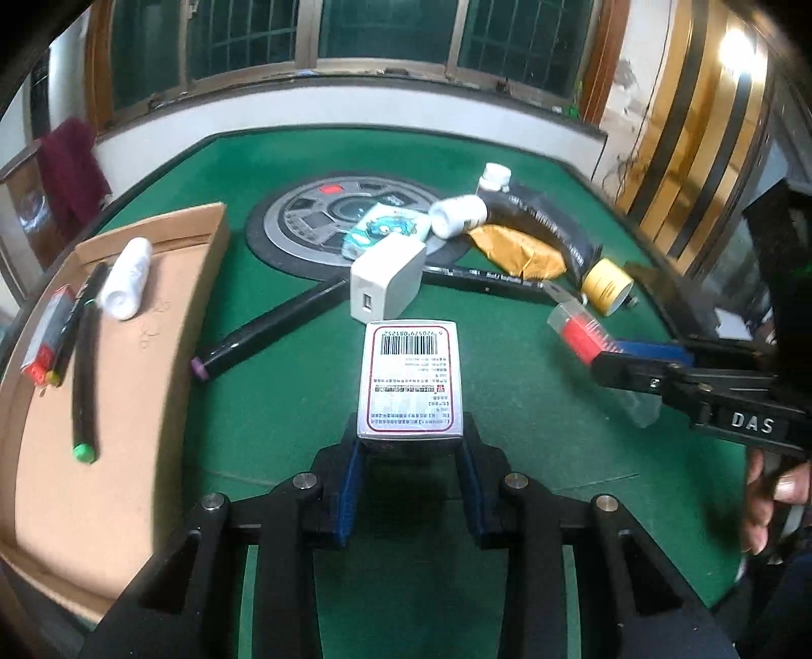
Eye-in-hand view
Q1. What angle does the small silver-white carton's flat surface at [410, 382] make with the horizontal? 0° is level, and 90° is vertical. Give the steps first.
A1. Normal (right, down, forward): x=0.05, y=-0.55, z=-0.83
Up: x=0.12, y=-0.66, z=-0.74
Result: 9°

